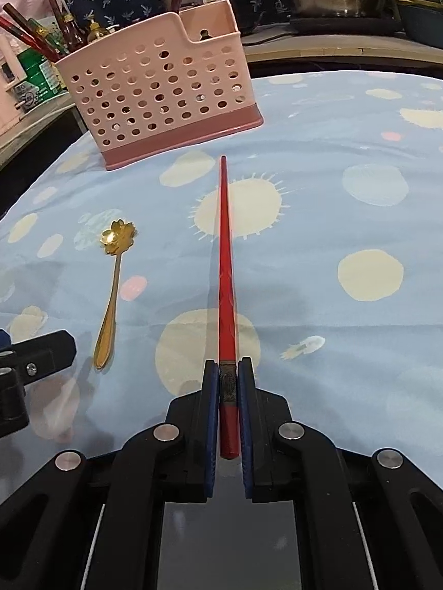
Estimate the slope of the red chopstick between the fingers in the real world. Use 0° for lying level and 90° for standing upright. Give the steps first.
Ends: lower 230,458; upper 223,155
Axis, upper to lower (right, down, forward): x=0.01, y=0.71, z=-0.70
Up: x=-0.27, y=-0.59, z=-0.76
Result: 6 degrees
